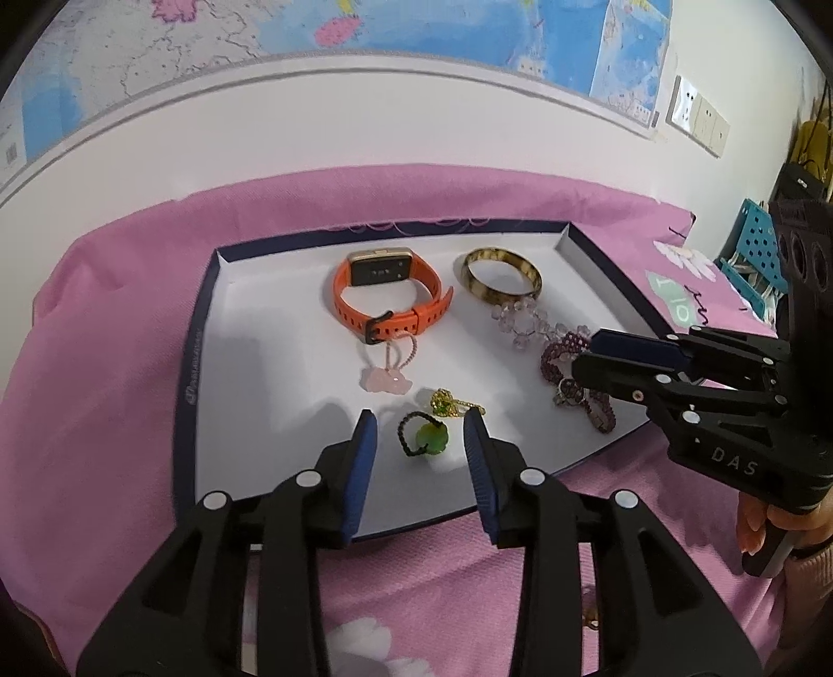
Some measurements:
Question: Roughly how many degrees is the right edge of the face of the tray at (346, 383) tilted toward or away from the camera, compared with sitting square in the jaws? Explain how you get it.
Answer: Normal (right, down, forward): (0.12, -0.64, -0.76)
Line between the fingertips: (1.00, 0.01, 0.01)
Result: 6 degrees away from the camera

